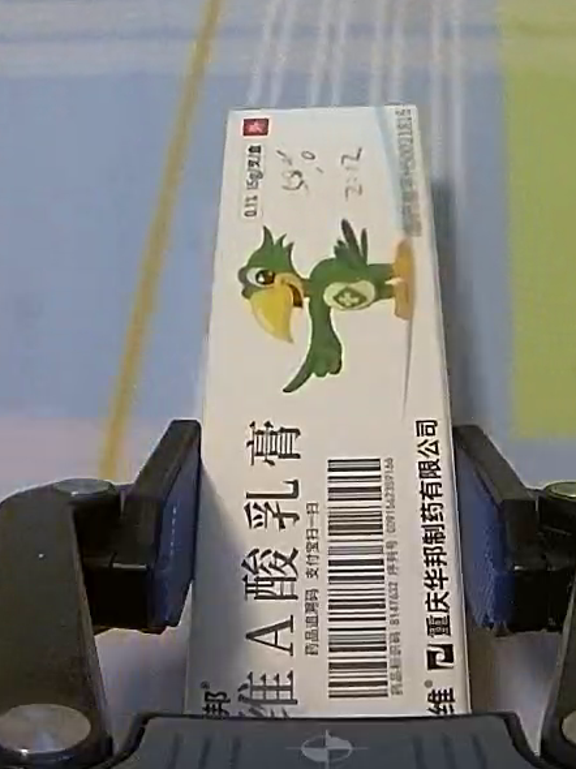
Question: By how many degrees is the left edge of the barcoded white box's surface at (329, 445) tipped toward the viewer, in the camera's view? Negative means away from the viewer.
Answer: -3

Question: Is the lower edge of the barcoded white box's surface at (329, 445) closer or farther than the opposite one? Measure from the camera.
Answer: Closer.

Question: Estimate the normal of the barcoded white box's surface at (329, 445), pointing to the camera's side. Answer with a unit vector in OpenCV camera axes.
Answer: [-0.09, -0.48, -0.87]

